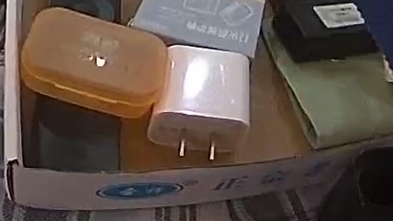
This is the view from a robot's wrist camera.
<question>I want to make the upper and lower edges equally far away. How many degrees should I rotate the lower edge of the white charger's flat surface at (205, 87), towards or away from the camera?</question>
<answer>Turn it away from the camera by 40°.</answer>
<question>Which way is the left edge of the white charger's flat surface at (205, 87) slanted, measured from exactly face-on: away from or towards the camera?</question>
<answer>Towards the camera.</answer>
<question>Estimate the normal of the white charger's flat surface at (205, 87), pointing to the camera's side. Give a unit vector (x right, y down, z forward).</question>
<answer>x=0.23, y=-0.59, z=-0.77</answer>
